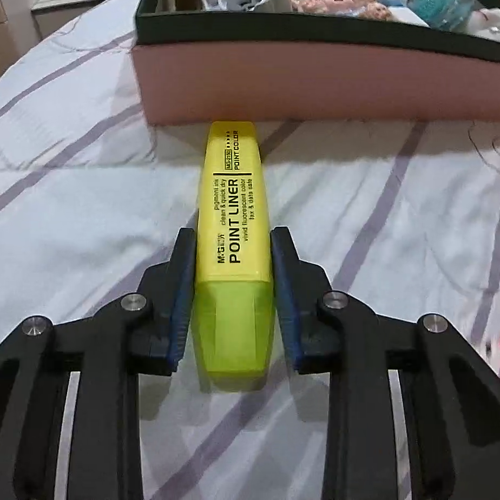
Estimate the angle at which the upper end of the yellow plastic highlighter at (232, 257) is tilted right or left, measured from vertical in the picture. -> Right by 1 degree
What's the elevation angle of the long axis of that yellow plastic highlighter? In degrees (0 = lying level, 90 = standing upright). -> 0 degrees
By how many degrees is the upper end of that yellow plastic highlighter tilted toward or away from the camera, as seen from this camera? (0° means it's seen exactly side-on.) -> Away from the camera by 26 degrees
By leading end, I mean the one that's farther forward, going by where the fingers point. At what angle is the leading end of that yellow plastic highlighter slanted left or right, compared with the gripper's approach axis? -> Right by 1 degree
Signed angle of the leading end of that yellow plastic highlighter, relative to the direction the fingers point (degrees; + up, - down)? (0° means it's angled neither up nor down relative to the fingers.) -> 35
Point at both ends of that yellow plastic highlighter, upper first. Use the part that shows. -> (234, 120) and (230, 391)
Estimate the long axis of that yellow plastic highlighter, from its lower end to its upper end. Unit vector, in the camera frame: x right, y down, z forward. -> x=-0.01, y=-0.92, z=0.39
